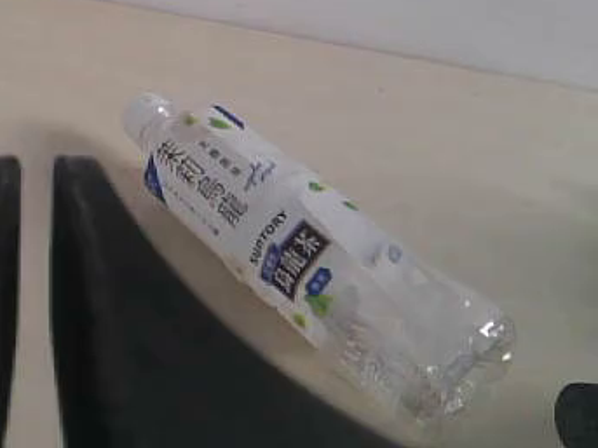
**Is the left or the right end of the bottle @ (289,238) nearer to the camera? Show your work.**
Ends: right (476,407); left (134,99)
Axis, left to right (right, down, forward): [0.69, 0.60, -0.40]
Result: The right end.

